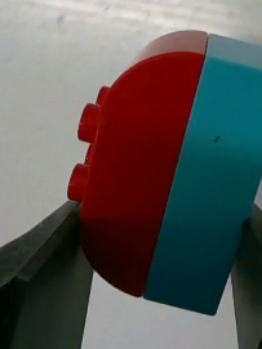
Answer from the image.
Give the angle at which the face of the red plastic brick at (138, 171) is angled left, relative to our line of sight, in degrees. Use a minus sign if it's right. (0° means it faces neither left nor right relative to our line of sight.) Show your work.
Normal (right, down, forward): [-0.14, 0.35, -0.93]
Result: 8
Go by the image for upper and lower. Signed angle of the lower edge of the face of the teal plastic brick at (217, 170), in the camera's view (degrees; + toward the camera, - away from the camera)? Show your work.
Normal (right, down, forward): [-0.16, 0.36, -0.92]
Result: -21
